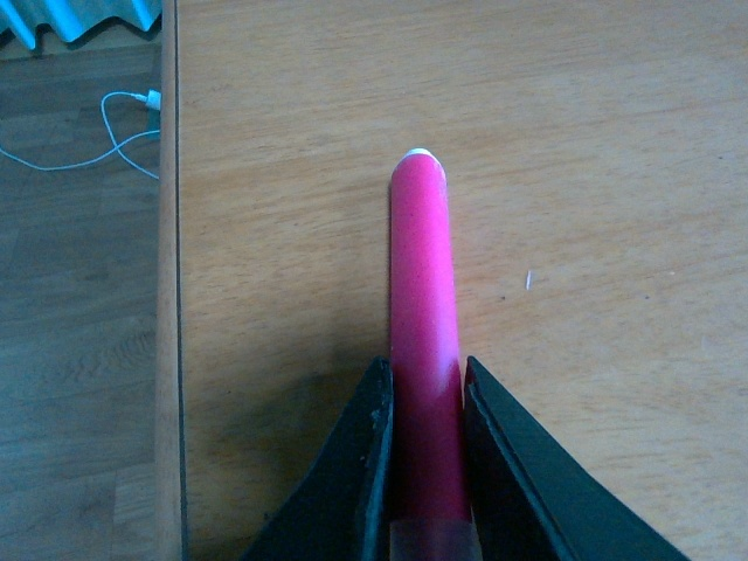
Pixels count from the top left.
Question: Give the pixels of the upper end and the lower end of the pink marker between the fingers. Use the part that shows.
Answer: x=417, y=148 and x=434, y=560

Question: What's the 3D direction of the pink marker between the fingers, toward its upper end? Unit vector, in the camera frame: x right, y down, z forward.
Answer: [0.03, -0.78, 0.63]

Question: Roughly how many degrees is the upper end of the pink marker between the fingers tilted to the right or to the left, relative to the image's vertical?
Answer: 2° to the left

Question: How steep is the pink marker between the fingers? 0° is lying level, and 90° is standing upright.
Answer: 4°

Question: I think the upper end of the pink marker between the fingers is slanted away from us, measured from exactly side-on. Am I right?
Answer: yes

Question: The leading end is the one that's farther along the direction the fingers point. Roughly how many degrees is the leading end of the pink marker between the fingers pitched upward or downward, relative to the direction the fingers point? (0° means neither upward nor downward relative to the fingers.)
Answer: 22° upward

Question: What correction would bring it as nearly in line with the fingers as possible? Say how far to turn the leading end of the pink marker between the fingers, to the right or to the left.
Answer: turn it 1° to the left

